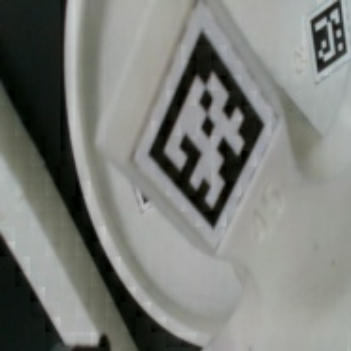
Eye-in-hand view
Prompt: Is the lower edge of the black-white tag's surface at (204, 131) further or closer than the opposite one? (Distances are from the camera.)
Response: further

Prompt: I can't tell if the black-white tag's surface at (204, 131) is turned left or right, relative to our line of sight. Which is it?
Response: right

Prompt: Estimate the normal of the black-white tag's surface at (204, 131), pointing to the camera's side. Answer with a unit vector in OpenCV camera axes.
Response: (0.11, 0.40, -0.91)

